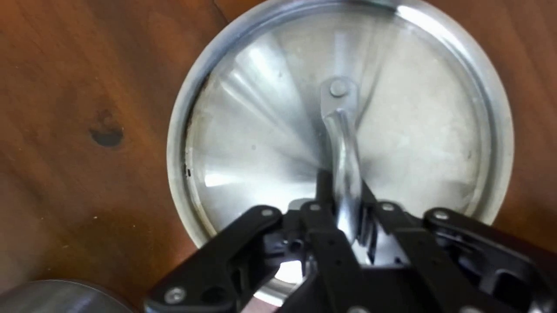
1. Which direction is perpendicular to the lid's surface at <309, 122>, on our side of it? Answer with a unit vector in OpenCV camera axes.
x=-0.10, y=0.22, z=-0.97
